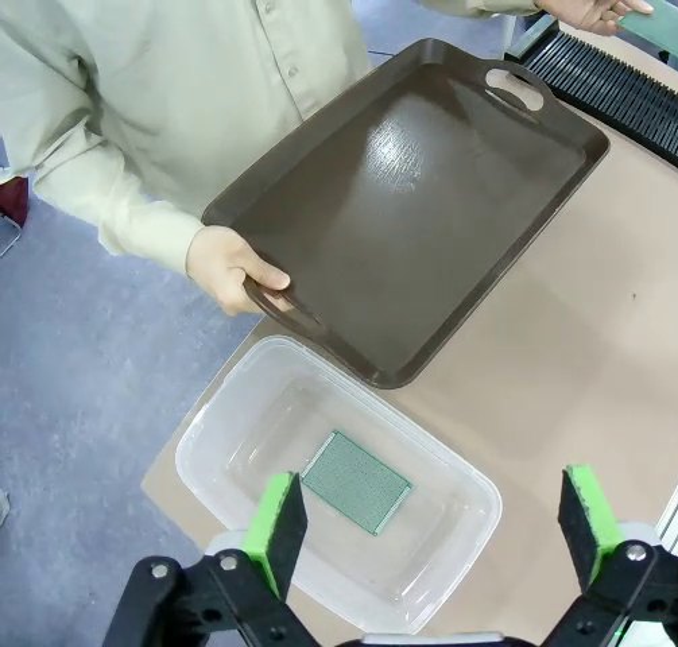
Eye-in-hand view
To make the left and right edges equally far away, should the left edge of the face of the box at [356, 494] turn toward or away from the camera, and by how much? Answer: turn it toward the camera by 7 degrees
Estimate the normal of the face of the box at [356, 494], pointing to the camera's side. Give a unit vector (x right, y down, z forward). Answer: (-0.15, -0.32, -0.94)
